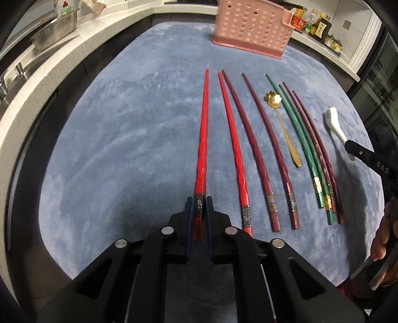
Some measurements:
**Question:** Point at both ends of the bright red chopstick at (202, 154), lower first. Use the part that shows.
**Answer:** (197, 240) and (207, 68)

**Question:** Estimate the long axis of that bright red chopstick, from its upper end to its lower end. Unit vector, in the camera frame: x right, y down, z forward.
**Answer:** [-0.06, 0.89, -0.45]

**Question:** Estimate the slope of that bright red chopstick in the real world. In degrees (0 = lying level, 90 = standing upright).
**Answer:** 2°.

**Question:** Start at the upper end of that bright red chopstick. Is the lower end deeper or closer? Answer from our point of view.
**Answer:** Closer.

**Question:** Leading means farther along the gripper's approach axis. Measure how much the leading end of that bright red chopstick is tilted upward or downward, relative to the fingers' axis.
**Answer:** Up by 48°.

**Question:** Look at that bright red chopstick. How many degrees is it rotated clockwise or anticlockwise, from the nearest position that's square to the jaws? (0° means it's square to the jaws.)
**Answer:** Clockwise by 5°.

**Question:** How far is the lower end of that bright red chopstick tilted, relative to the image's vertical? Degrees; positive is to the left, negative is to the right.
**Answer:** 3

